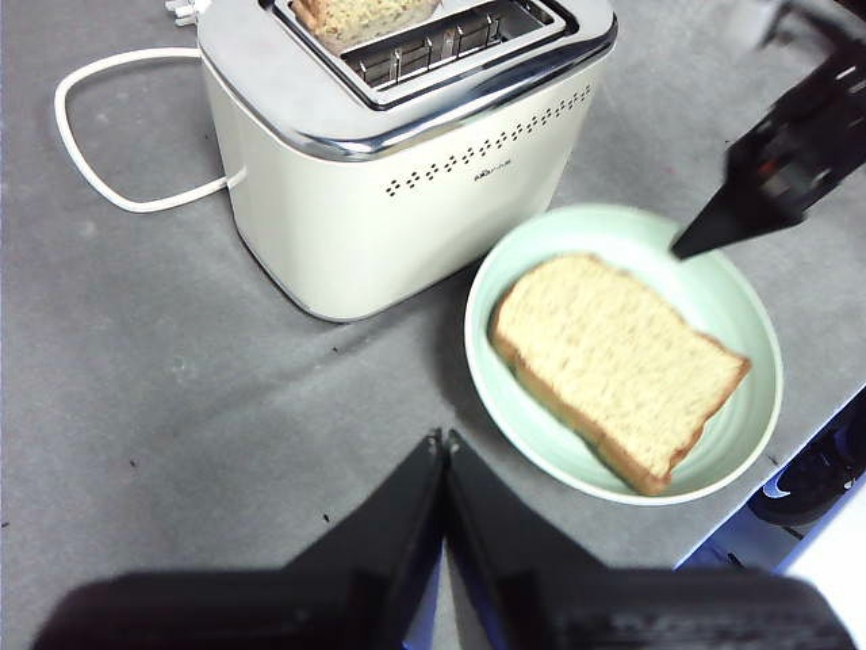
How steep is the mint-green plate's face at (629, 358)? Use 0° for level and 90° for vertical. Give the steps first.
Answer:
Normal (right, down, forward): x=0.04, y=-0.44, z=-0.90
Up: x=0.12, y=-0.52, z=-0.84
Result: 7 degrees
